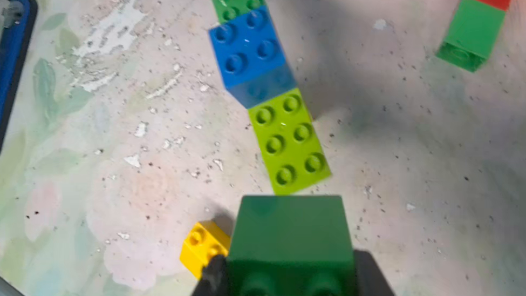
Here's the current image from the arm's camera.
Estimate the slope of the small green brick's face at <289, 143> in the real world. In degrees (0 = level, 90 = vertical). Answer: 6°
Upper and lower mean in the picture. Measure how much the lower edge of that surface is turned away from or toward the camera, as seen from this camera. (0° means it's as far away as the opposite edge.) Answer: 7° toward the camera
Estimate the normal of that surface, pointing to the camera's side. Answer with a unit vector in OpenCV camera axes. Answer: [-0.11, -0.12, -0.99]
